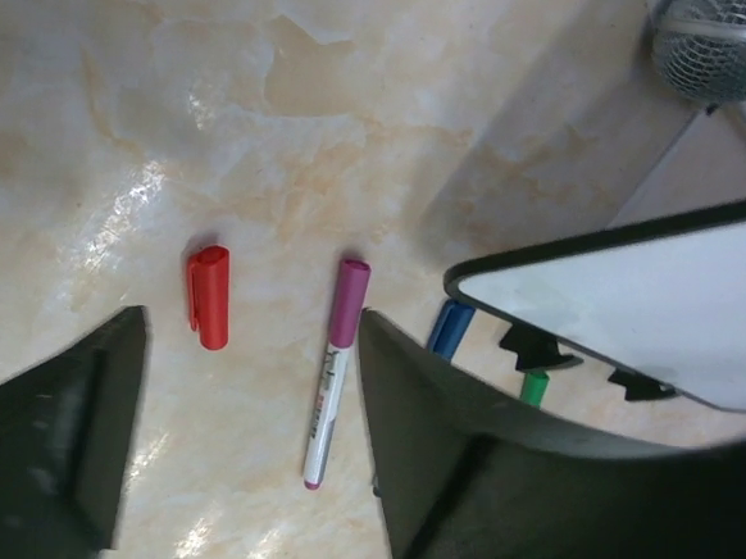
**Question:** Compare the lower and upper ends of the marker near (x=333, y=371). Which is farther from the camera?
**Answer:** The lower end

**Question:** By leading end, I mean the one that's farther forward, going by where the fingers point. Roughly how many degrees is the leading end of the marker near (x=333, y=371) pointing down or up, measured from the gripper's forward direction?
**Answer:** 72° up

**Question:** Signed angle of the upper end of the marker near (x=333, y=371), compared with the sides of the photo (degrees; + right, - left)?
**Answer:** 11

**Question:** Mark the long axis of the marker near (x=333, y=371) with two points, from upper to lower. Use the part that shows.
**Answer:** (x=356, y=260) and (x=309, y=489)

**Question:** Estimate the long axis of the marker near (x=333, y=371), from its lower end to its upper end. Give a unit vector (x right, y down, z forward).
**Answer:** (0.18, -0.82, -0.54)

